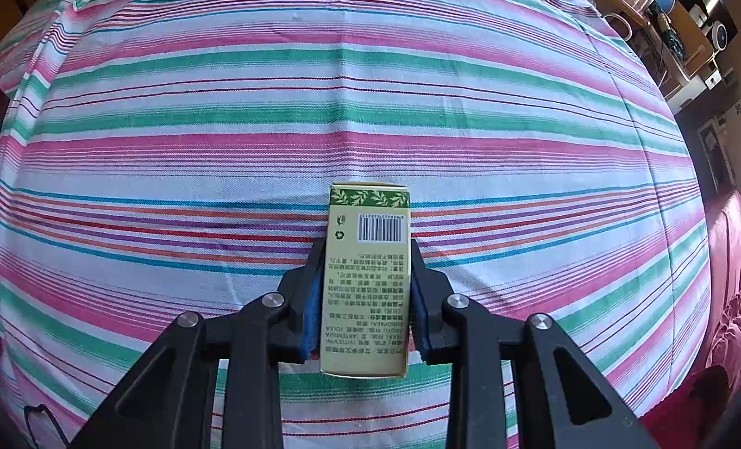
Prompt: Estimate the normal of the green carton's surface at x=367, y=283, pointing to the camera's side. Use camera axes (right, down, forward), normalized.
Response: x=0.04, y=-0.25, z=-0.97

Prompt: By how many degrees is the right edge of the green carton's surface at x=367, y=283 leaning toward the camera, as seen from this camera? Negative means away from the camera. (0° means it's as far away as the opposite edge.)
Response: -2

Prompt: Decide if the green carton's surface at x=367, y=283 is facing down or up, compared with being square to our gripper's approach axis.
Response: Up.

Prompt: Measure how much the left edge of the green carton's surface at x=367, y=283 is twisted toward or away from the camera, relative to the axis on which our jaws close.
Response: Toward by 1 degree.

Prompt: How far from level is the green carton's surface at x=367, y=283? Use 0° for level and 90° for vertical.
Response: 8 degrees.

